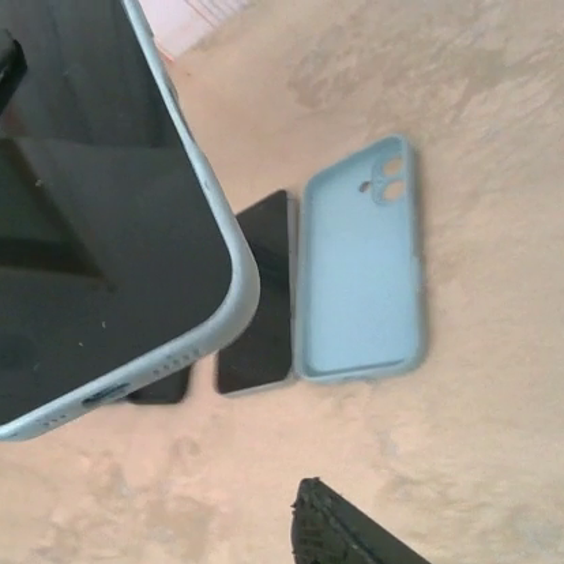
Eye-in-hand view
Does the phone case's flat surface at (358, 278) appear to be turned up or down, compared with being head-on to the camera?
up

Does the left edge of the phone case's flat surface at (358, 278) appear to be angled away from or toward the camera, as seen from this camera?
away from the camera

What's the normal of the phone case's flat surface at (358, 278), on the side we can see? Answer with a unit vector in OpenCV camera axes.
(-0.61, -0.37, -0.69)

